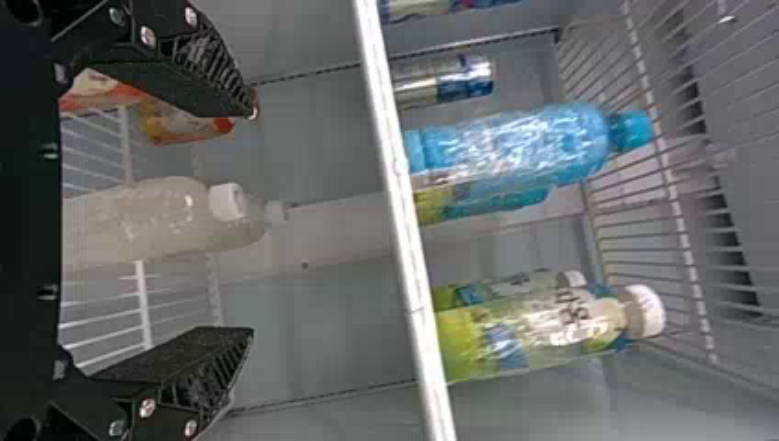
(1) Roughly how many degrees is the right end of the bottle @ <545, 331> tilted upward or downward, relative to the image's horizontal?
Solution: 11° up.
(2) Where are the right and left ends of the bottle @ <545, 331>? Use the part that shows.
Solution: <663, 308> and <441, 351>
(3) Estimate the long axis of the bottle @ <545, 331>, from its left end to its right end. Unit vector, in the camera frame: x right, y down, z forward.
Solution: (0.98, -0.19, -0.02)
